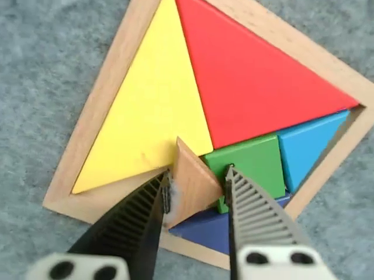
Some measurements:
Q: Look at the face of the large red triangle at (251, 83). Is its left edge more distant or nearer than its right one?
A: Nearer
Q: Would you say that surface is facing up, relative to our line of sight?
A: No
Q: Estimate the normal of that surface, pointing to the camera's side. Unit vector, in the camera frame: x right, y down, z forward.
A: x=0.10, y=0.35, z=-0.93
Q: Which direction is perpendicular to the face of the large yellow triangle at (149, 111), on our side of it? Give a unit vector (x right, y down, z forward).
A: x=0.09, y=0.36, z=-0.93
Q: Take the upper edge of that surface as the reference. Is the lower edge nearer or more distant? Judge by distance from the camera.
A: More distant
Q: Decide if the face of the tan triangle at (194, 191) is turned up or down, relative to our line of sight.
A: Down
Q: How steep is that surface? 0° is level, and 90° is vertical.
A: 11°
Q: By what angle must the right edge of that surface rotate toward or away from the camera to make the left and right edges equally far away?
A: Turn it 3° away from the camera
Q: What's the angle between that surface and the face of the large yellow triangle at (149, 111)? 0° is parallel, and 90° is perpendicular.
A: 11°
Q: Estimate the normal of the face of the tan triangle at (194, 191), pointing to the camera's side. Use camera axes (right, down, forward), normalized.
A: x=-0.06, y=0.47, z=-0.88
